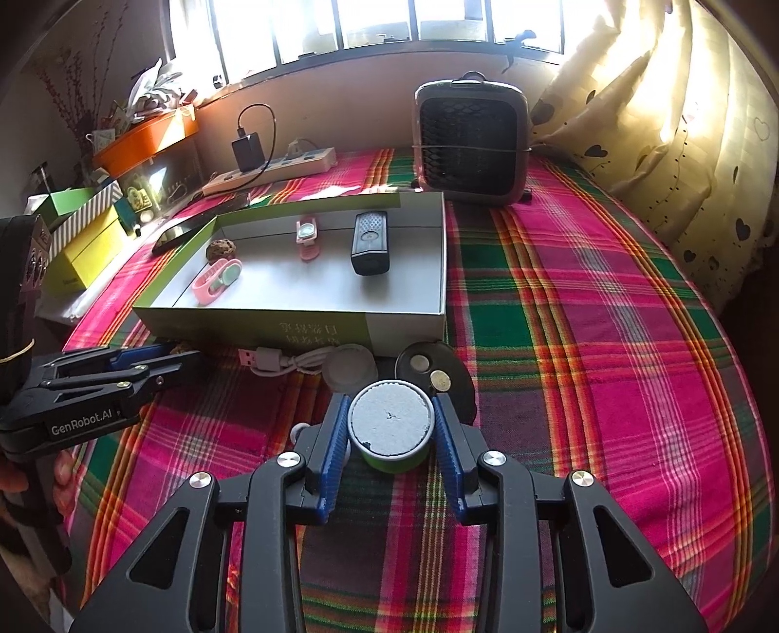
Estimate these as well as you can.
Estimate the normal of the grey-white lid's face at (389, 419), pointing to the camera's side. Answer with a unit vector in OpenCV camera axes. [-0.11, -0.64, -0.76]
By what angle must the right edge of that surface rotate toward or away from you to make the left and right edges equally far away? turn it 7 degrees away from me
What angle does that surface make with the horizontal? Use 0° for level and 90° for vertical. 5 degrees
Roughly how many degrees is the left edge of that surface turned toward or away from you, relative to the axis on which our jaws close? 7 degrees away from me
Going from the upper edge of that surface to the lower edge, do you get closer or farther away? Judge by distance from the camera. closer
